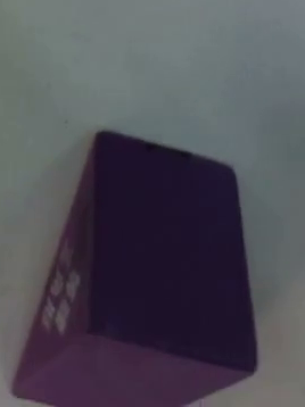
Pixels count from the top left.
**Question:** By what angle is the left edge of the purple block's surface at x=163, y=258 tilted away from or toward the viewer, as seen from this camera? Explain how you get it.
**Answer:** Normal (right, down, forward): [0.38, -0.51, -0.77]
Result: toward by 26°

